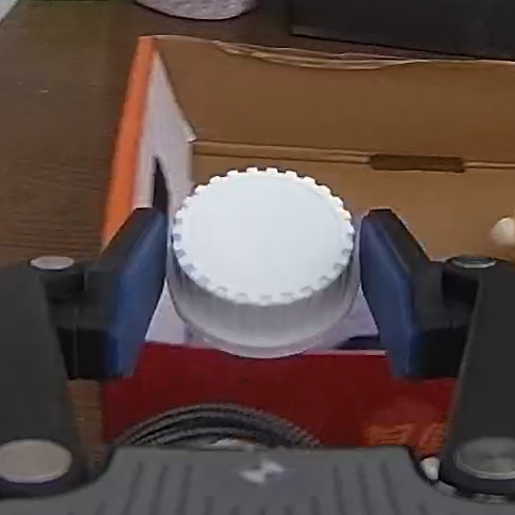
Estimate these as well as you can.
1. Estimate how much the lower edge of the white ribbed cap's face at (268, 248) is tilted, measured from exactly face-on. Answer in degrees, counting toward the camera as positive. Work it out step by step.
Normal (right, down, forward): [0.03, -0.57, -0.82]
Result: 36
